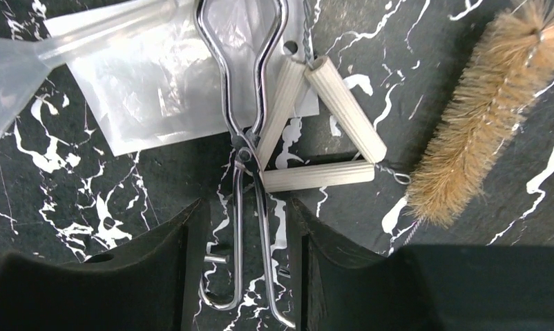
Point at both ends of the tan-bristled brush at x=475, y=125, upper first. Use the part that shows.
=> x=543, y=0 and x=425, y=222
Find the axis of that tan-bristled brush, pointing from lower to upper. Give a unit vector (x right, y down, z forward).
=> x=0.13, y=-0.85, z=-0.52
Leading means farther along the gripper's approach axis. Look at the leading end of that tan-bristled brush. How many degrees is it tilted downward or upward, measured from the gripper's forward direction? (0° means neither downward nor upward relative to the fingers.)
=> Up by 72°.
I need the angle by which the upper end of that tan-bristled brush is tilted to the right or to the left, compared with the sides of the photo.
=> Right by 28°.
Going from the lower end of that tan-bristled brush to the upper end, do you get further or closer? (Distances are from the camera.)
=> Closer.
